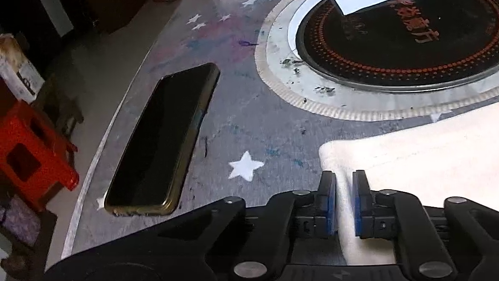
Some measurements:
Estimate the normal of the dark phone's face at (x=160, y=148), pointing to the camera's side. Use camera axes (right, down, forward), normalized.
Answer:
(-0.39, -0.63, -0.67)
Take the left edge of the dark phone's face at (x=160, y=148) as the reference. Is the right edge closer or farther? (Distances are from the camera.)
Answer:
closer
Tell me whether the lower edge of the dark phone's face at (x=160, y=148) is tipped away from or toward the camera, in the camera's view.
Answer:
toward
